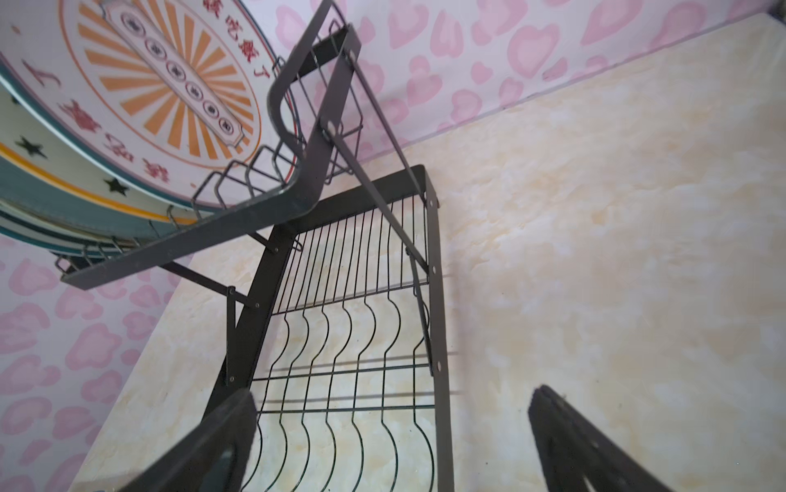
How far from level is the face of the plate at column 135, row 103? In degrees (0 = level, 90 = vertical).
85°

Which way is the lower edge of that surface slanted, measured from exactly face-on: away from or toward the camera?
Toward

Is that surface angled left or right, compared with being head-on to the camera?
Right

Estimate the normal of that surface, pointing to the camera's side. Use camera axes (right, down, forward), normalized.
(0.86, -0.30, -0.42)

